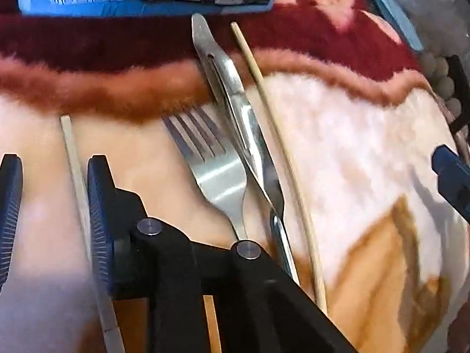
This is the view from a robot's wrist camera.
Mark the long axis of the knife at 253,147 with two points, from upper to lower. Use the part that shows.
192,15 and 293,285
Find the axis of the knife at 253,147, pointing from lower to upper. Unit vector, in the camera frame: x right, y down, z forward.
[-0.35, -0.93, 0.15]
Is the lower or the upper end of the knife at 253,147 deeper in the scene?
The upper end.
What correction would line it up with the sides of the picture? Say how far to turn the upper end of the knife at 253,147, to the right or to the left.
Turn it 20 degrees to the right.
